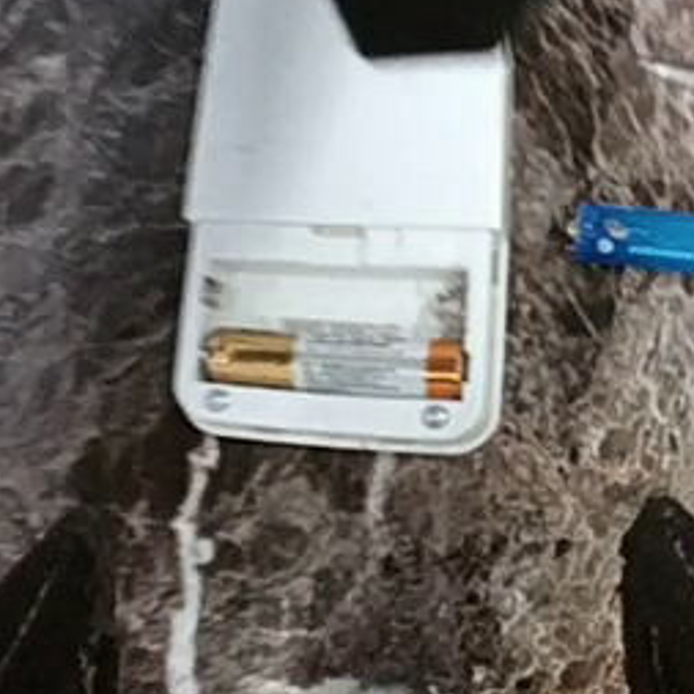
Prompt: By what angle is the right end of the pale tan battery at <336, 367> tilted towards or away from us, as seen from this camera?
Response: 16° towards

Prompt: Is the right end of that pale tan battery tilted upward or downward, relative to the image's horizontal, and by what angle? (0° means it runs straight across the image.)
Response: 5° down

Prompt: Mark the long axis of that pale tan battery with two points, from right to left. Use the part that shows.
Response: <467, 376> and <205, 354>

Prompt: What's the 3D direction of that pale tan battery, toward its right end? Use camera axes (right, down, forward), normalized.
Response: (0.96, 0.07, -0.26)

